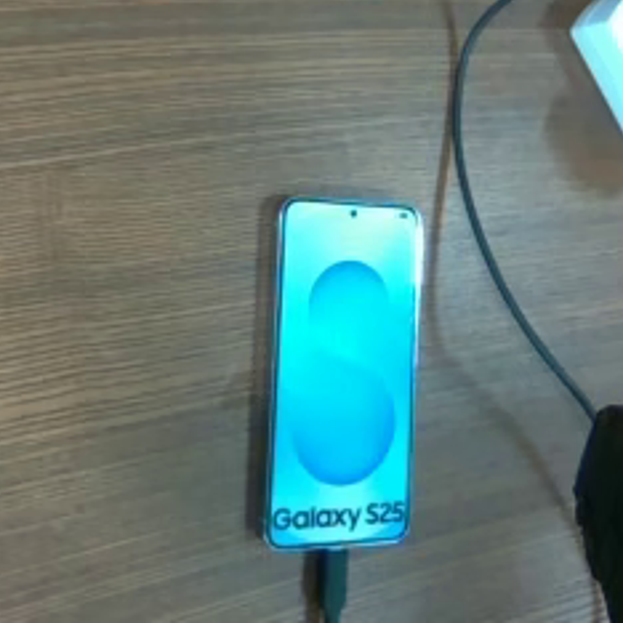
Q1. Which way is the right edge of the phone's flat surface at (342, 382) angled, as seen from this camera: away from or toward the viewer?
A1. away

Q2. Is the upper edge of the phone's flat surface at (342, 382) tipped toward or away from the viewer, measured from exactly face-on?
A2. toward

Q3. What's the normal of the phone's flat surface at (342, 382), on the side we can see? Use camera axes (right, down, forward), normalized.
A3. (0.49, 0.08, -0.87)

